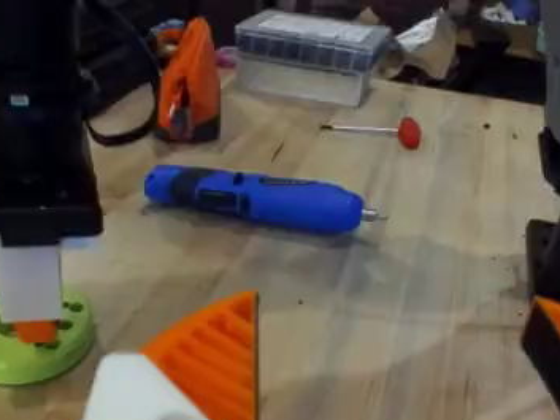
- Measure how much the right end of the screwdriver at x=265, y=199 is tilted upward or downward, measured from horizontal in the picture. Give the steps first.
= Ends: right x=384, y=221; left x=145, y=177
Result: 10 degrees down.
